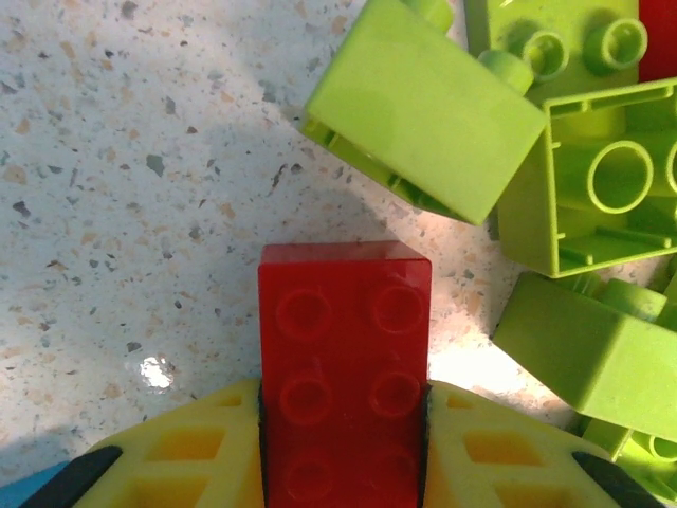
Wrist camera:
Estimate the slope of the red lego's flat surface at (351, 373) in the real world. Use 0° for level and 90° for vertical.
4°
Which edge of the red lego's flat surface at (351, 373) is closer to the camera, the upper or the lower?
upper
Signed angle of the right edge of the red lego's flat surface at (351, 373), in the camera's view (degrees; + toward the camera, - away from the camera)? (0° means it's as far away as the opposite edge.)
-6
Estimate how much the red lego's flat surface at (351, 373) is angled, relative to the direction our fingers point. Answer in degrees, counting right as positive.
5
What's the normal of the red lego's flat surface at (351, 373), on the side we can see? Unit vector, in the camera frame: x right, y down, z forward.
x=0.07, y=0.19, z=-0.98
